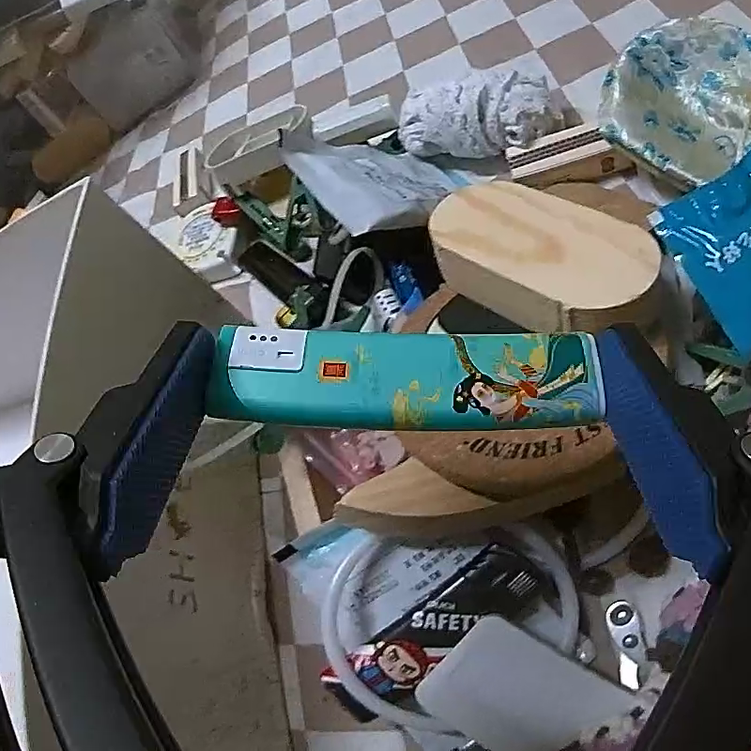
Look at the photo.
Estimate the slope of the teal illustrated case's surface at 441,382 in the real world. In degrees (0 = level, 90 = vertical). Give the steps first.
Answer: Normal (right, down, forward): x=-0.04, y=-0.38, z=-0.93
Up: x=-0.44, y=-0.30, z=-0.85
Result: 23 degrees
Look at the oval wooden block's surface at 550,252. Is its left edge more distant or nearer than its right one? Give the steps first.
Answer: Normal (right, down, forward): x=-0.29, y=-0.57, z=-0.77
Result: more distant
